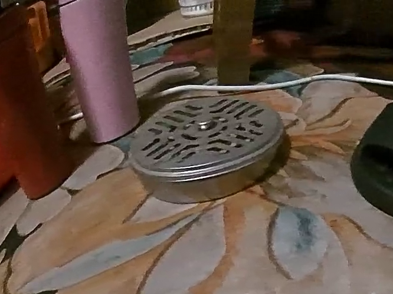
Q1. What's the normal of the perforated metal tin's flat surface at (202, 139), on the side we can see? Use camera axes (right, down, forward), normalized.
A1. [-0.15, -0.83, -0.54]

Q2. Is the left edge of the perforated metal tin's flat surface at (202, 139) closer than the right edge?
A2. no

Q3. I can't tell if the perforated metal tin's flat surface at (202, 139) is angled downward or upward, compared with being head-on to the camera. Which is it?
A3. up

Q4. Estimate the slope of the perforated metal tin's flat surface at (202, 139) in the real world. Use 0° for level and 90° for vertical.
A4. 1 deg

